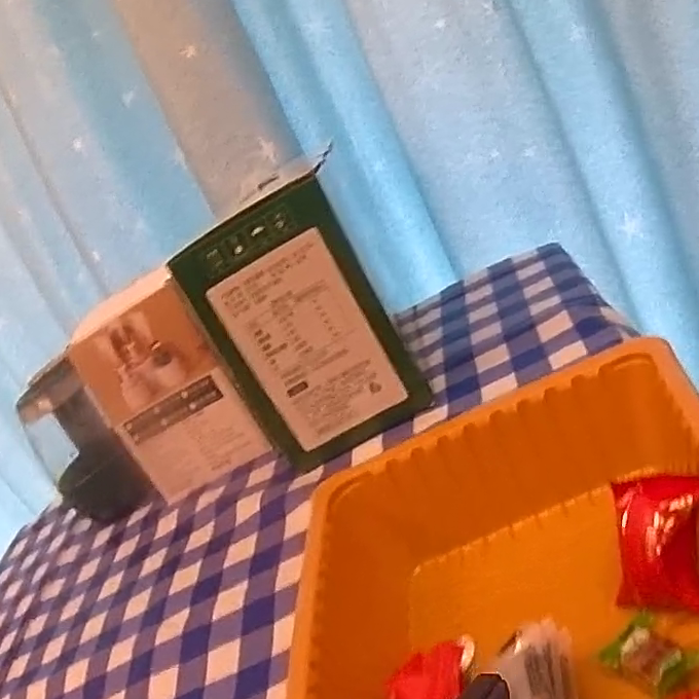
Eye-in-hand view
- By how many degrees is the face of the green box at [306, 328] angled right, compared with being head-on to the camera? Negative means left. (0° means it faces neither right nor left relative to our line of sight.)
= -4
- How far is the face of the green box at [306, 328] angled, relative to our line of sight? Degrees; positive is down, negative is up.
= 19
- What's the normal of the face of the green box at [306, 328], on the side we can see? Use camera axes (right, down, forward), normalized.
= x=-0.02, y=0.35, z=-0.94
